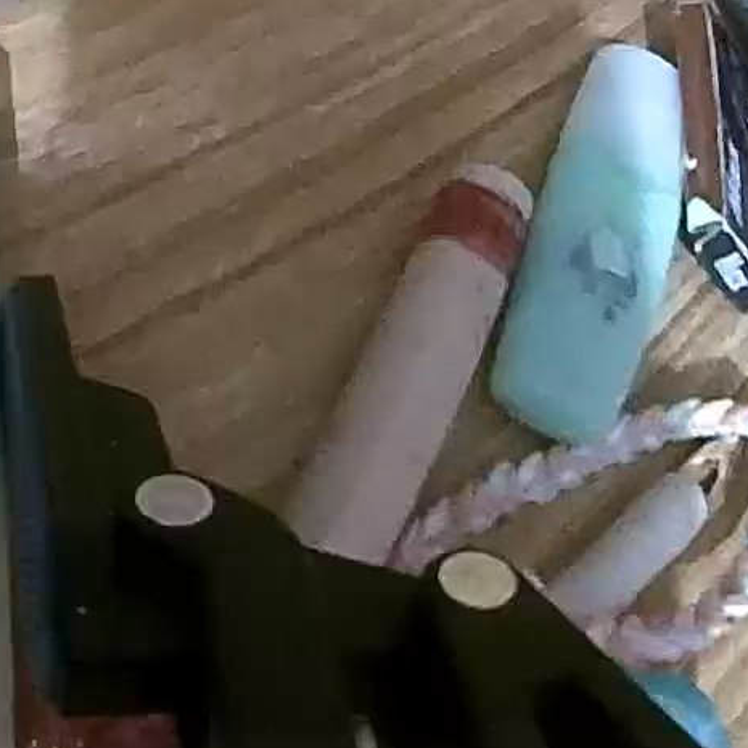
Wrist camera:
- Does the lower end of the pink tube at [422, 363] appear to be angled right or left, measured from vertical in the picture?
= Left
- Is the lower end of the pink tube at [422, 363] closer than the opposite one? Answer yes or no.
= Yes
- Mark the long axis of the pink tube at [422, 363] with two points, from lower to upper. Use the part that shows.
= [327, 553] and [501, 166]
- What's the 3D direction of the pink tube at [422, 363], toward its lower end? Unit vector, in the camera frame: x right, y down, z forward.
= (-0.39, 0.83, -0.39)
